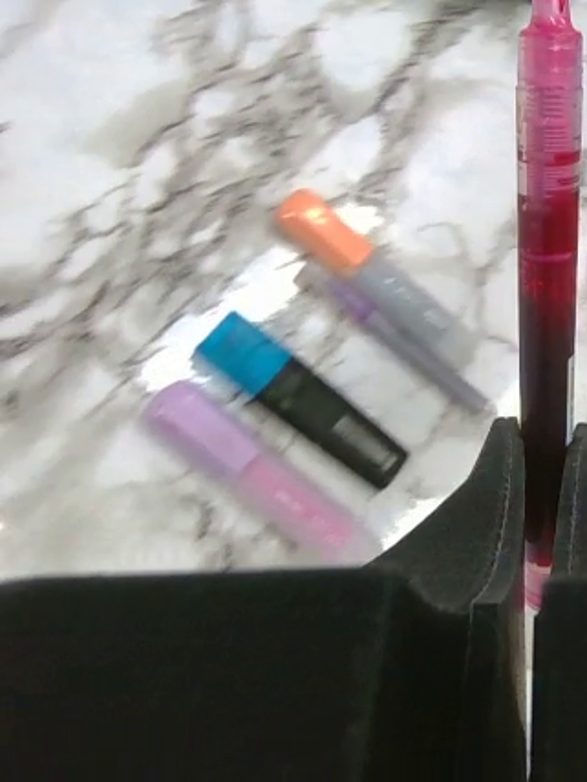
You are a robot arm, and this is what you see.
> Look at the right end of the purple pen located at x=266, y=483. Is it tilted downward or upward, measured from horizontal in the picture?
down
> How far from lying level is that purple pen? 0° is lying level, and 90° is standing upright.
6 degrees
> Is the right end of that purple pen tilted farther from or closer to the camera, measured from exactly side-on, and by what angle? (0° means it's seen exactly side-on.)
farther by 12 degrees
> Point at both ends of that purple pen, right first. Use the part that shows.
x=370, y=563 and x=155, y=396
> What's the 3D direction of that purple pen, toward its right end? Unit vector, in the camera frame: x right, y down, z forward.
x=0.73, y=0.67, z=0.15
